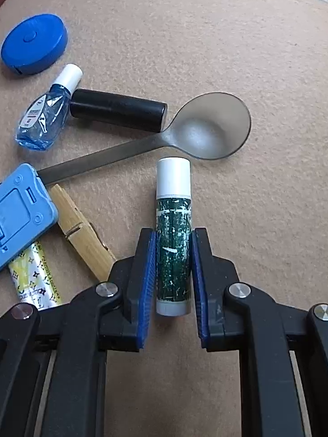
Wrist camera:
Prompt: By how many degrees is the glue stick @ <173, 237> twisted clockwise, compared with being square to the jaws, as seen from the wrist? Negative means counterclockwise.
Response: 1

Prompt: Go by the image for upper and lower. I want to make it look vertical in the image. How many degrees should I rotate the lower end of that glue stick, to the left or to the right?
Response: turn it 1 degree right

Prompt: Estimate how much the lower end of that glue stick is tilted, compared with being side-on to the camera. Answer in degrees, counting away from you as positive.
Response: -2

